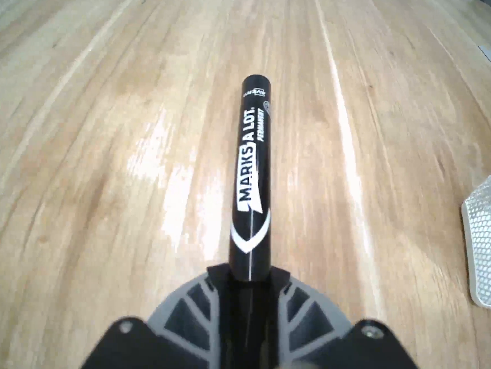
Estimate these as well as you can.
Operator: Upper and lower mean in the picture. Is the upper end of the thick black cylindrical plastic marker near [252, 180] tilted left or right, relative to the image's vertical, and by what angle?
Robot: Right by 2°
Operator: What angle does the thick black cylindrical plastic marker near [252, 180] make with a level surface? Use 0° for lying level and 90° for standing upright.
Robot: 3°
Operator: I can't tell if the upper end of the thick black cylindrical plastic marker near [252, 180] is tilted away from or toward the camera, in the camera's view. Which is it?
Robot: Away
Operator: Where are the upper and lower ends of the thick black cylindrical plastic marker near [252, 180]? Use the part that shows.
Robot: [255, 74] and [249, 281]
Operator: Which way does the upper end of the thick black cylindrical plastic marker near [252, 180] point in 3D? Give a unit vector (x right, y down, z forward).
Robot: [0.04, -0.85, 0.53]
